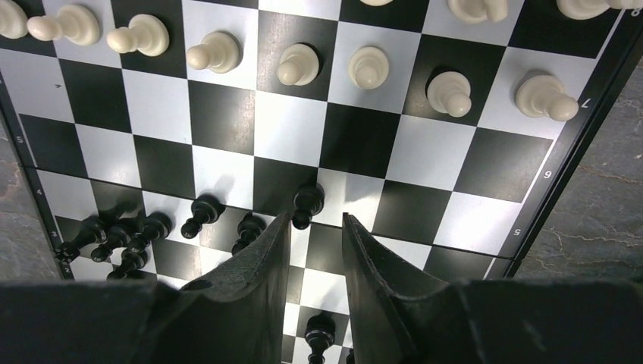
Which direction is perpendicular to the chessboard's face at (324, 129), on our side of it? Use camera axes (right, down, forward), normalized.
x=-0.15, y=0.48, z=-0.87
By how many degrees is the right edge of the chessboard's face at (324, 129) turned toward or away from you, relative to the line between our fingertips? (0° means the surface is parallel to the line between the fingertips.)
9° toward me
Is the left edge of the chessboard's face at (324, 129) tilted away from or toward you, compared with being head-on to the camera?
away from me
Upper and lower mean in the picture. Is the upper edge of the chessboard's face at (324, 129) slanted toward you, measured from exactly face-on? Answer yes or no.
yes
